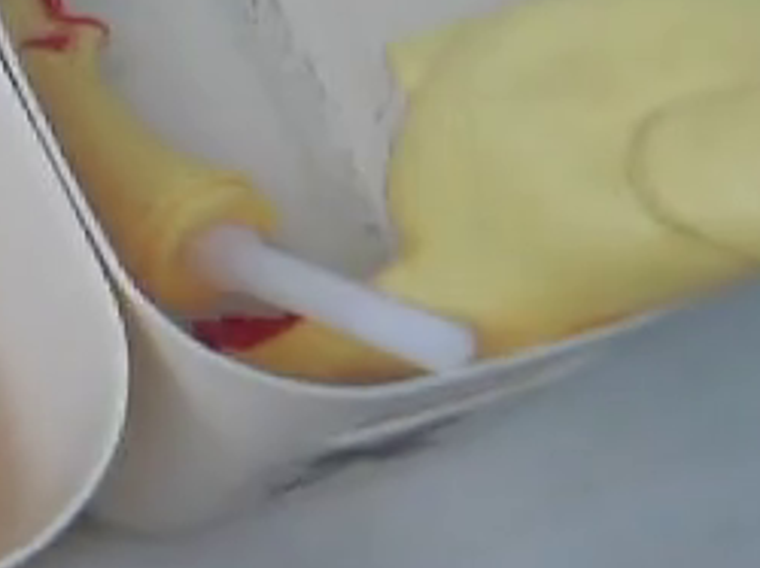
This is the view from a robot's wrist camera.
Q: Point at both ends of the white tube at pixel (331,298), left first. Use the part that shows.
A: (197,241) and (472,358)
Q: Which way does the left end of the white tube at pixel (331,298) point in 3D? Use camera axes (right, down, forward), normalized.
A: (-0.55, -0.25, 0.80)
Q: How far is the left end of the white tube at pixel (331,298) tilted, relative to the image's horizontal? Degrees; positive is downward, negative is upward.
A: -23
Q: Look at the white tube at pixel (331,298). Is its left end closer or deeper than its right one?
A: Deeper
